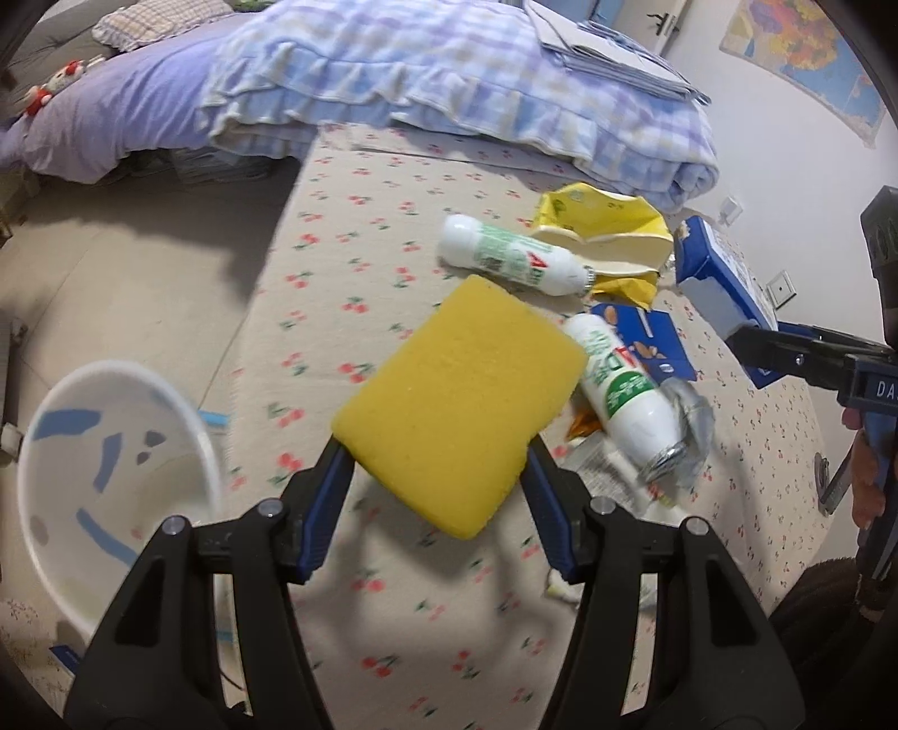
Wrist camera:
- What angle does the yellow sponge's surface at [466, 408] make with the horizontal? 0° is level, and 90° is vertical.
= 5 degrees
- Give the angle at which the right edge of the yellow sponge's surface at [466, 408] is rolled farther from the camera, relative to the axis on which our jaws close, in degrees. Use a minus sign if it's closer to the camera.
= 7
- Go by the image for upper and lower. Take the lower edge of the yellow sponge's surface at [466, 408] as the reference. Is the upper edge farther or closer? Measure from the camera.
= farther
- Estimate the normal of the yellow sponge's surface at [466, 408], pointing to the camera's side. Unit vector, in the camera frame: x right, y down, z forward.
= [0.17, -0.46, -0.87]
